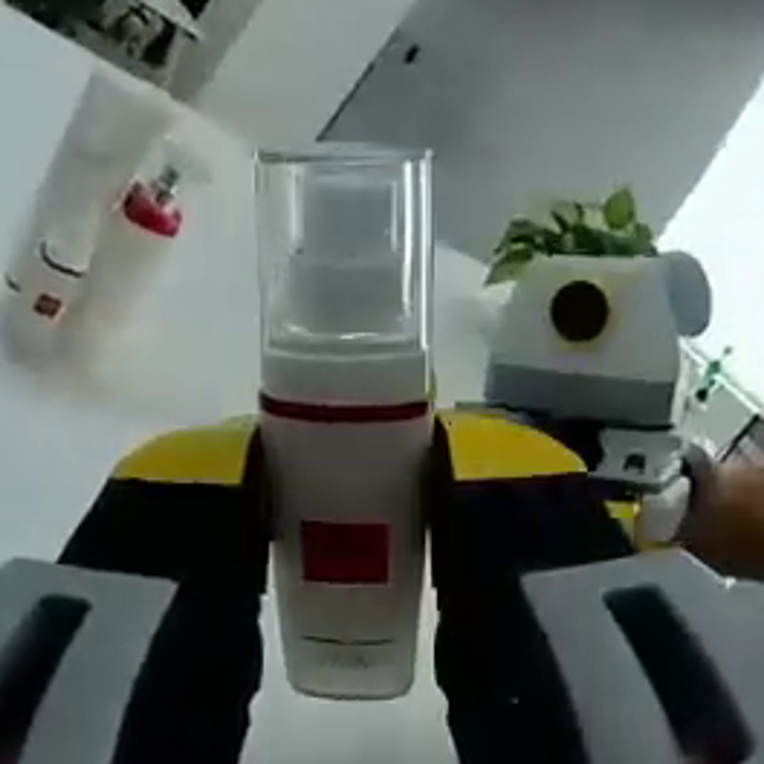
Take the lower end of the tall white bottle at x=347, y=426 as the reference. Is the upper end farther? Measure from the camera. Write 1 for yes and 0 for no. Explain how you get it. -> Ends: upper x=346, y=148; lower x=346, y=697
Axis, lower to upper (right, down, forward): x=0.00, y=-0.96, z=-0.27
Result: 0
